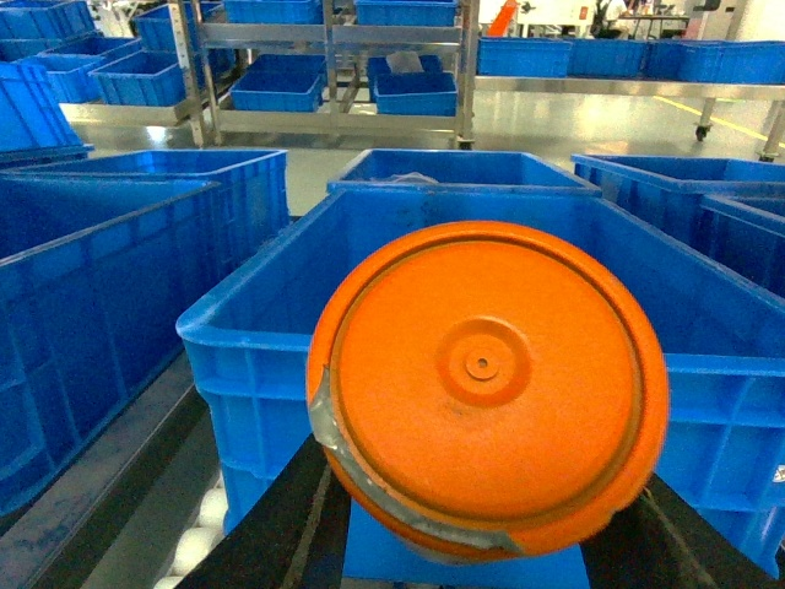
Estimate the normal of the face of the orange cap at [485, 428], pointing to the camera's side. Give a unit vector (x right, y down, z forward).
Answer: [-0.06, -0.23, -0.97]
